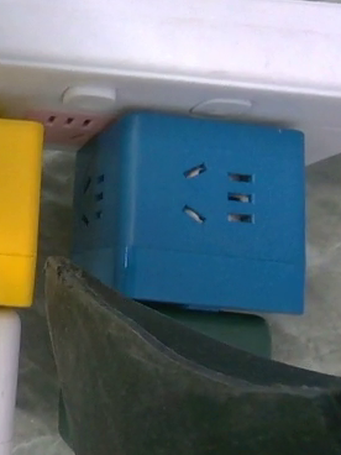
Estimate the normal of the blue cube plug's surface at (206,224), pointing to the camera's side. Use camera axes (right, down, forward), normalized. (0.42, -0.09, -0.90)
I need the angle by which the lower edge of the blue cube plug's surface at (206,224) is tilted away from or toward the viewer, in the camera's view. 6° toward the viewer
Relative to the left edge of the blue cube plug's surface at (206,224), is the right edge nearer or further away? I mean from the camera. further away
